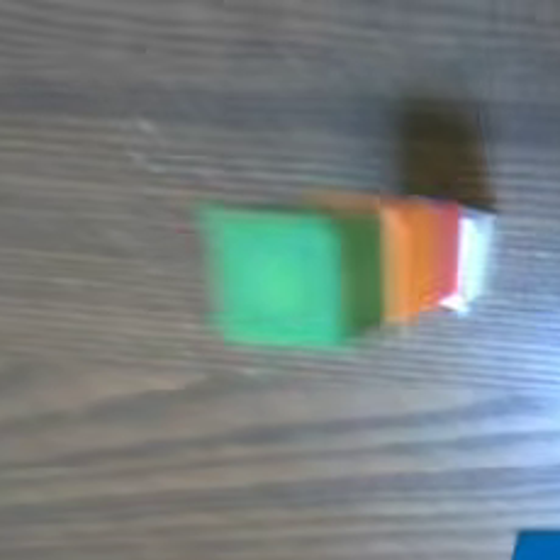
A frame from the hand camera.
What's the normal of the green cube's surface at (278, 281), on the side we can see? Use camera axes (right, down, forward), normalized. (-0.42, 0.11, -0.90)
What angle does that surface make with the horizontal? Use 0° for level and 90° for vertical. 4 degrees
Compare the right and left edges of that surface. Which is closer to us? right
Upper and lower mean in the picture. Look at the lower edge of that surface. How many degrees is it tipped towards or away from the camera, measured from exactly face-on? away by 7 degrees
